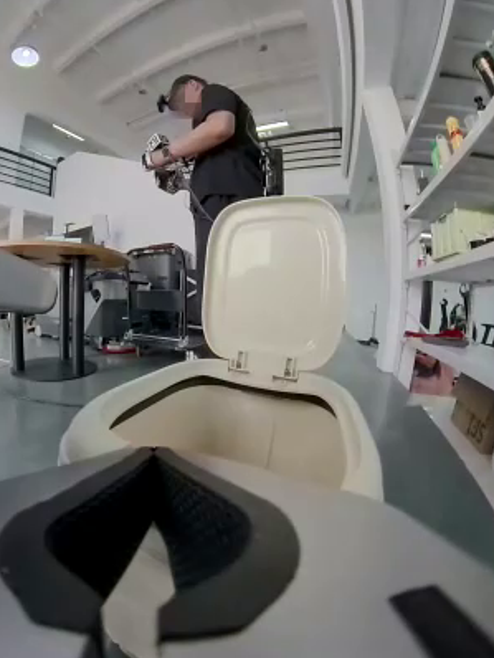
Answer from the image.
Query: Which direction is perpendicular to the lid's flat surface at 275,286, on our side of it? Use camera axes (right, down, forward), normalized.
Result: (-0.24, -0.02, -0.97)
